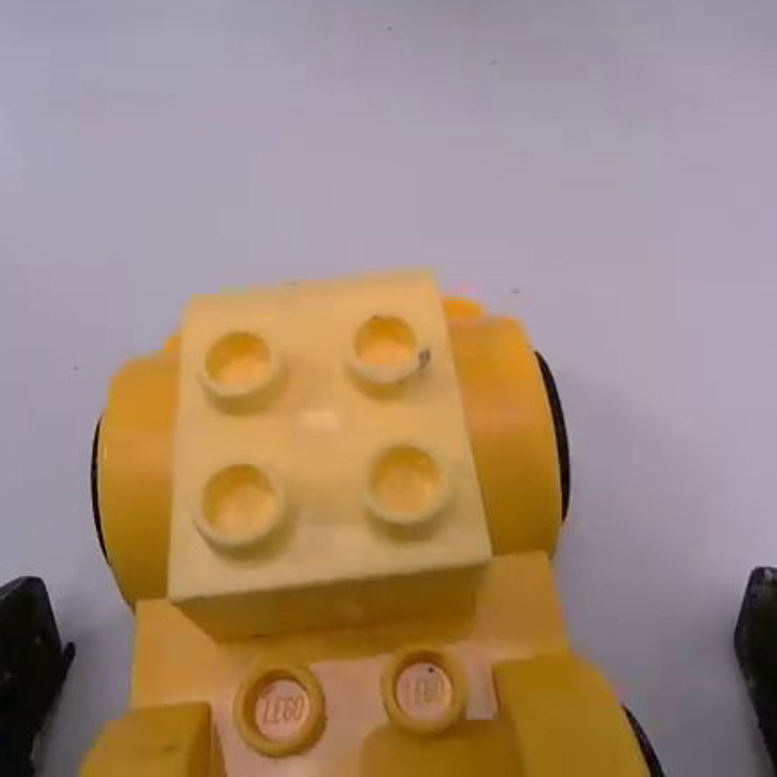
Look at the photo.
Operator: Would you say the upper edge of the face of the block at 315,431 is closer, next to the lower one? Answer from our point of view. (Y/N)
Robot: N
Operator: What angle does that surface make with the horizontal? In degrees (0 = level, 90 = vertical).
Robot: 2 degrees
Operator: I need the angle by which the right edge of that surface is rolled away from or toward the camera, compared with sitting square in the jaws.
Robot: 0 degrees
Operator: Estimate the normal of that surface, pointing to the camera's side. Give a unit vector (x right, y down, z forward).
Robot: (-0.03, -0.47, -0.88)
